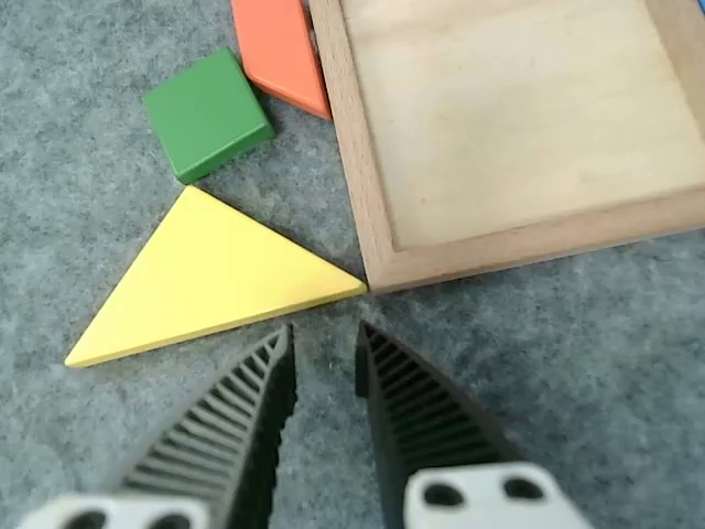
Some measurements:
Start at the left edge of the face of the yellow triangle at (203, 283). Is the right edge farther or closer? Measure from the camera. closer
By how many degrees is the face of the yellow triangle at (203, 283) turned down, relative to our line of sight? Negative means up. -12
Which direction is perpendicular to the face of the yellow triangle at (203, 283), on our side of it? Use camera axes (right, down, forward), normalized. [-0.12, -0.23, -0.97]
